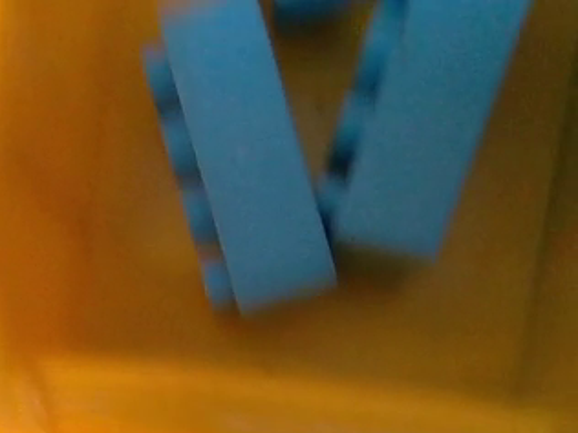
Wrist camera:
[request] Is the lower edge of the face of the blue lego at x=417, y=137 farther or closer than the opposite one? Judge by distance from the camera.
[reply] closer
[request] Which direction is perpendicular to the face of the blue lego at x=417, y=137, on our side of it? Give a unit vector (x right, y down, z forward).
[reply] x=0.00, y=-0.24, z=-0.97
